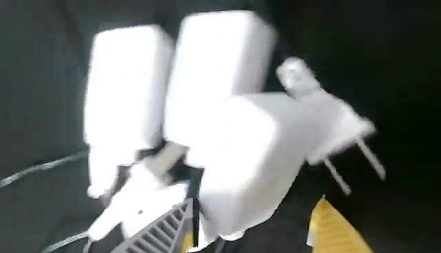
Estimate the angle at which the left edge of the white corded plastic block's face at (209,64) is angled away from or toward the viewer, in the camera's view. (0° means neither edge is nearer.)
32 degrees away from the viewer

